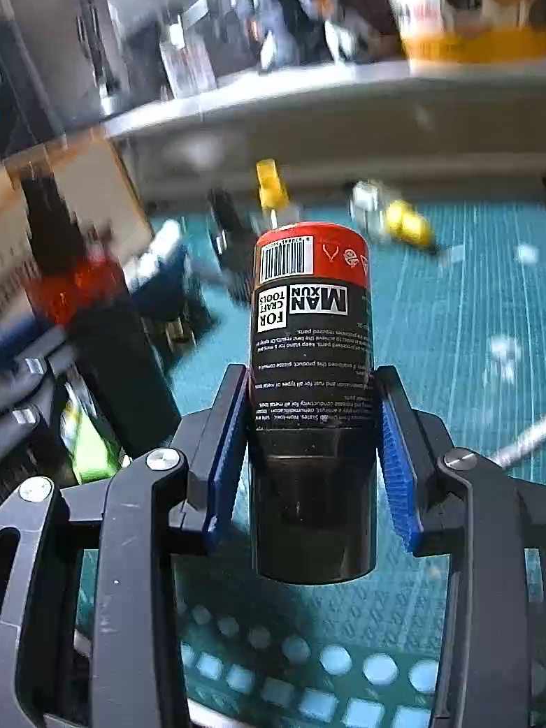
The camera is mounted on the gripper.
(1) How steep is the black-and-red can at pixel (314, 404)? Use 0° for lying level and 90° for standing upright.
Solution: 35 degrees.
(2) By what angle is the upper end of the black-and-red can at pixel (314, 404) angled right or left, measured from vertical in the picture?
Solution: 2 degrees left.
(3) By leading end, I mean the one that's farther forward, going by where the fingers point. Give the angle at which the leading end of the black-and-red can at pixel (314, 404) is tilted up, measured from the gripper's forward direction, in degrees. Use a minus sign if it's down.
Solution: 56
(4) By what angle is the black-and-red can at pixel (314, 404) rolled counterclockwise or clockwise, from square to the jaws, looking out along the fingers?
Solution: 3 degrees counterclockwise.
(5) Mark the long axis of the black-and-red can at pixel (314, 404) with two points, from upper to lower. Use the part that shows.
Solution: (307, 222) and (321, 583)
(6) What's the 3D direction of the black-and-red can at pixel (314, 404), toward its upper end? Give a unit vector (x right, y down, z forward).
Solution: (-0.02, -0.99, 0.12)
